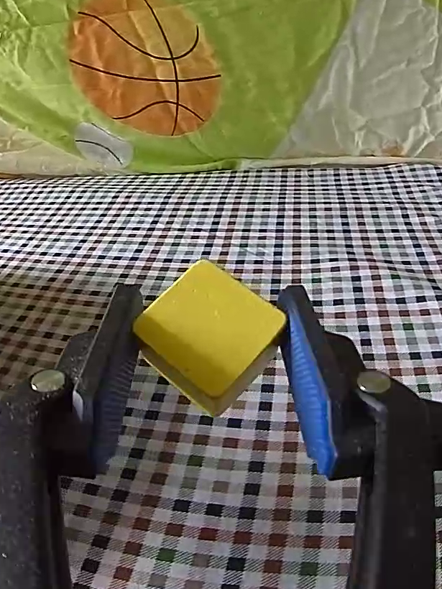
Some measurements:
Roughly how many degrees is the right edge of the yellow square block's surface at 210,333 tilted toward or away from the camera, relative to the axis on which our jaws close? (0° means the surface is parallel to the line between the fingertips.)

Toward by 1°.

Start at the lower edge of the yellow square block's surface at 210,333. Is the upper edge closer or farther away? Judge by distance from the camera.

Farther away.

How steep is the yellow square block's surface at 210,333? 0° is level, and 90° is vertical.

29°.

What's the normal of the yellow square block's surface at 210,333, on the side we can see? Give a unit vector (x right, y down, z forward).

(0.01, -0.41, -0.91)

